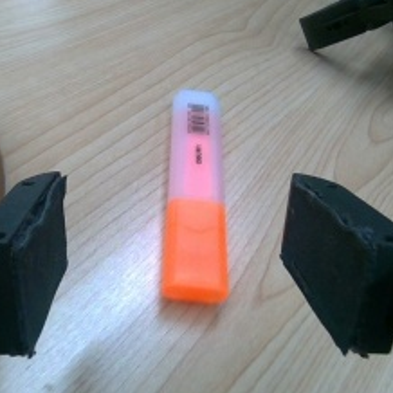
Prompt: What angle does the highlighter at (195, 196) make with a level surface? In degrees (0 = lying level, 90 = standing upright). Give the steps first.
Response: Ends: upper (196, 90); lower (194, 301)
Axis, lower to upper (right, down, forward): [0.01, -0.76, 0.64]
Up: [0.17, -0.63, -0.76]
Result: 0°

